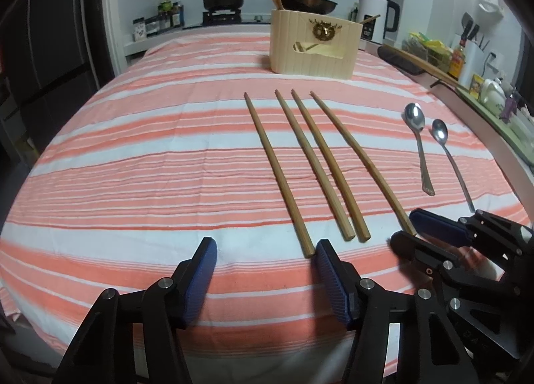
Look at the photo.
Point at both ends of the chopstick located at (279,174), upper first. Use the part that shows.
(244,93) and (311,256)
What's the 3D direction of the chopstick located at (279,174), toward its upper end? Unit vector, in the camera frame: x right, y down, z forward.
(-0.25, -0.75, 0.61)
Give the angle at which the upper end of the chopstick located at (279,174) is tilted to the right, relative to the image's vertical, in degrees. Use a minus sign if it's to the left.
-22
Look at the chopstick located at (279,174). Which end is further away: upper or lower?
The upper end.
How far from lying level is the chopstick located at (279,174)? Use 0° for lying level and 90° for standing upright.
1°.
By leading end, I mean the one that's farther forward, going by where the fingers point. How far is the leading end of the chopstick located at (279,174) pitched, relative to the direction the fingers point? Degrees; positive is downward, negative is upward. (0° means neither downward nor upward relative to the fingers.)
-35
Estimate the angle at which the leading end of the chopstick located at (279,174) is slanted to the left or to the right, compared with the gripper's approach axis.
To the left by 17°.
